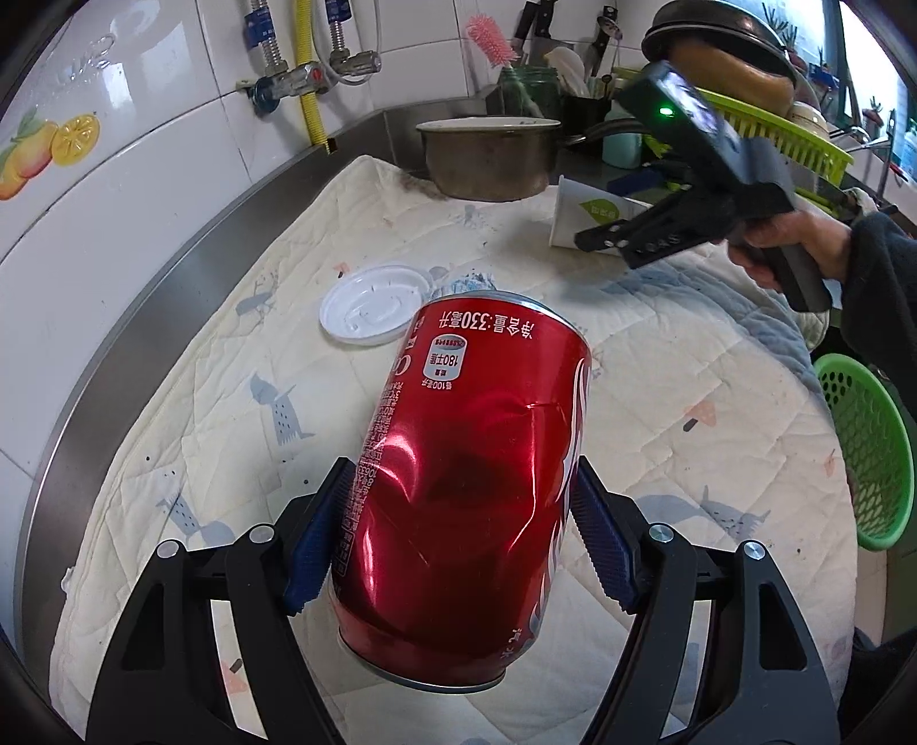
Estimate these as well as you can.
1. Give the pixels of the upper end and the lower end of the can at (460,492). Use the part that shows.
(502,291) and (413,687)
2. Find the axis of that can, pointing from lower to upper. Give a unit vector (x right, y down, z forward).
(0.22, -0.88, 0.42)
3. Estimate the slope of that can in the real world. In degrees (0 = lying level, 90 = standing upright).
11 degrees
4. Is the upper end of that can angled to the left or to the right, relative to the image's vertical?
To the right
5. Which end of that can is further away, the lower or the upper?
The upper end
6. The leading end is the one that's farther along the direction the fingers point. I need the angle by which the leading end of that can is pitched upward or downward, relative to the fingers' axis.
49 degrees upward
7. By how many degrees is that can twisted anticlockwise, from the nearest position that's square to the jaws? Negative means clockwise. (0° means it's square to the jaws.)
-16
